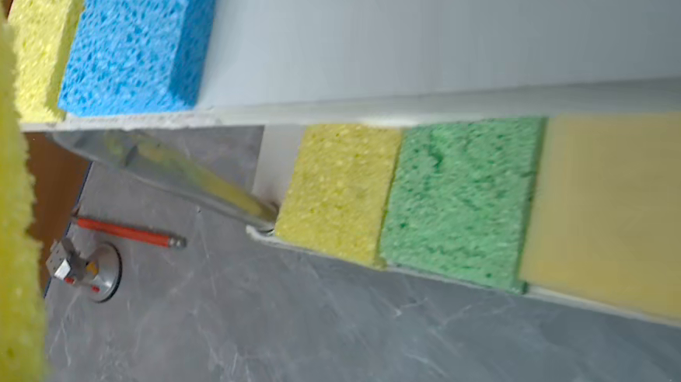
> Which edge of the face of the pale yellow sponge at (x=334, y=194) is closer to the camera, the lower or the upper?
The lower edge
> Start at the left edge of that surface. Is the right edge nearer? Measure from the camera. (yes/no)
Yes
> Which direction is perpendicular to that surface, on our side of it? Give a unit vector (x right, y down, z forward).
(-0.46, -0.28, -0.84)
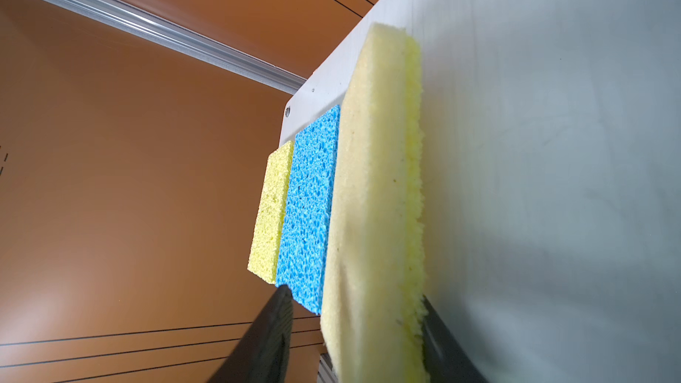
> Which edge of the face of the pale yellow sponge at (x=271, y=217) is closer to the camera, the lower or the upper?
The lower edge
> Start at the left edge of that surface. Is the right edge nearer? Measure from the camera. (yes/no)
Yes
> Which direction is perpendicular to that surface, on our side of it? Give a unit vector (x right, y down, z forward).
(-0.83, -0.16, -0.53)
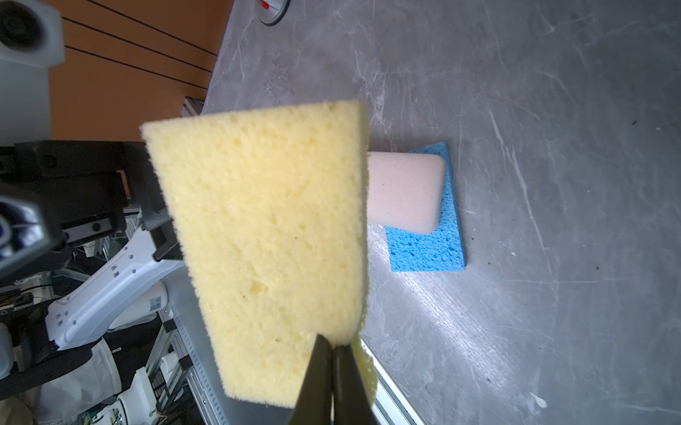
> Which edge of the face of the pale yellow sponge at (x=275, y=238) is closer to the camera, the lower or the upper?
The upper edge
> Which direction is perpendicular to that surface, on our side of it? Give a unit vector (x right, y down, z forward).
(-0.17, 0.31, -0.94)
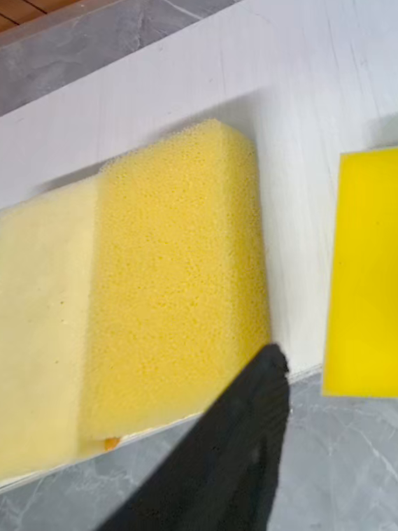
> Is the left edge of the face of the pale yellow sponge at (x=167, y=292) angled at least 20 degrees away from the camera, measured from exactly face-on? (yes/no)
Yes
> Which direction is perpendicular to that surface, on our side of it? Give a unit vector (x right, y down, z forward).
(-0.65, -0.14, -0.74)
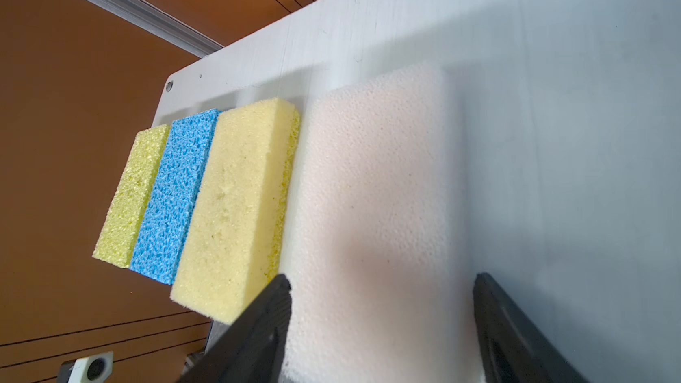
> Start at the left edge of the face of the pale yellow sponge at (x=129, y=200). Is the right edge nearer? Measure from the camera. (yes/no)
Yes
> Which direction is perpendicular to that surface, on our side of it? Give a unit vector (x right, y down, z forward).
(-0.62, -0.14, -0.77)
